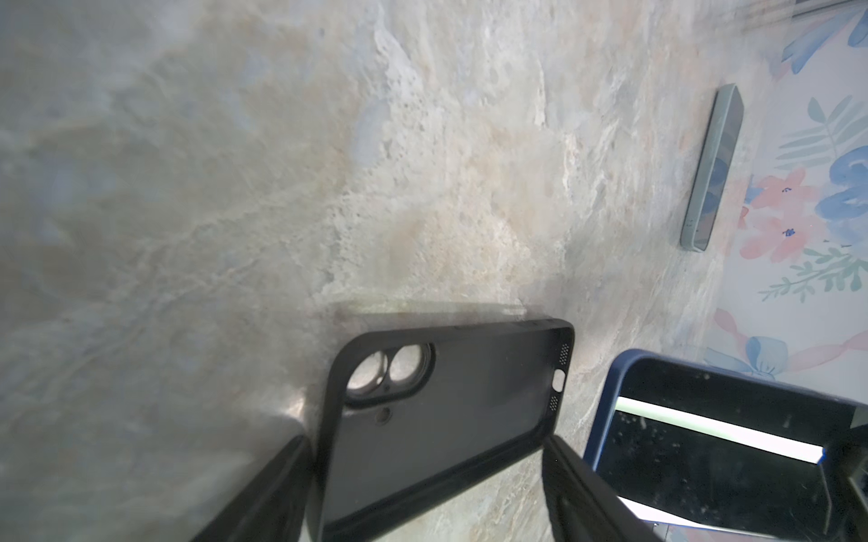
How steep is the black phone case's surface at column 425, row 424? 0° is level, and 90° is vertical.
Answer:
2 degrees
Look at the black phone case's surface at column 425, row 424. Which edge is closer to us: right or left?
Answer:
Left
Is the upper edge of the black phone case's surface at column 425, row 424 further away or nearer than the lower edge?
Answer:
Nearer
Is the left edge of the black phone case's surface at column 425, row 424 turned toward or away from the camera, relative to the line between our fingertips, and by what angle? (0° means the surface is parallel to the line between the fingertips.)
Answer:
35 degrees toward
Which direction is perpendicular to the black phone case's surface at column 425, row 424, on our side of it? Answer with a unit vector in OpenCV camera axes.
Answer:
[0.61, 0.20, -0.77]
